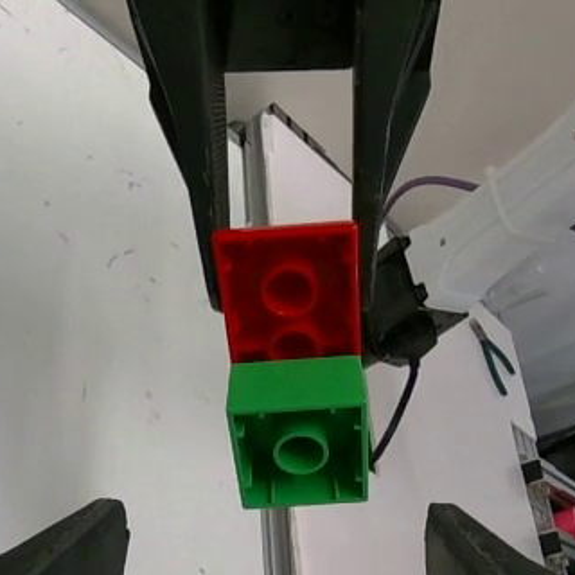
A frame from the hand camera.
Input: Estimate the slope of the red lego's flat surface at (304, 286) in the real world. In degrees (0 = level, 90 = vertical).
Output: 75 degrees
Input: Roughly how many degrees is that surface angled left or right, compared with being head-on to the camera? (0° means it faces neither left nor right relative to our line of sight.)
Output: right by 3 degrees
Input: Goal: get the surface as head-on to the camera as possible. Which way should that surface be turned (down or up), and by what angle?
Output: turn it up by 26 degrees
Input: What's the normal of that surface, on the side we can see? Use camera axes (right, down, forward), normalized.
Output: [0.02, 0.44, -0.90]
